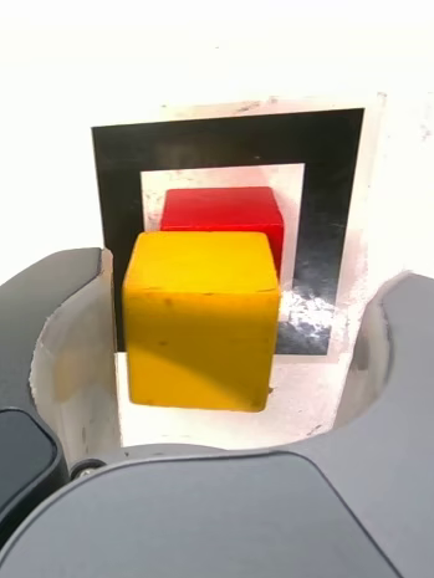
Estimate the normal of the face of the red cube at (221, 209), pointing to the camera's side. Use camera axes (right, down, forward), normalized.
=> x=0.00, y=-0.87, z=-0.49
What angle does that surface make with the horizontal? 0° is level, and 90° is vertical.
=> 90°
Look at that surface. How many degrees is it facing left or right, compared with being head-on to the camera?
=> left by 2°
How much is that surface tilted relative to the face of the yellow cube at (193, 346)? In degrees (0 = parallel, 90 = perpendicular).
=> 85°
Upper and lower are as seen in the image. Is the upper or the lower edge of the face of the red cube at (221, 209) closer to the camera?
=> lower
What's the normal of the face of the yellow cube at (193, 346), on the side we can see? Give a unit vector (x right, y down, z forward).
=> x=-0.01, y=0.41, z=-0.91
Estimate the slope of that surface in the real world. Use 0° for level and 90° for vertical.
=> 5°
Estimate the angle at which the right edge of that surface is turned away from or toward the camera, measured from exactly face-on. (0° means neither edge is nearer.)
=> toward by 4°
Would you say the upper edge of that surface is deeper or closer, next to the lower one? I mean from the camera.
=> closer
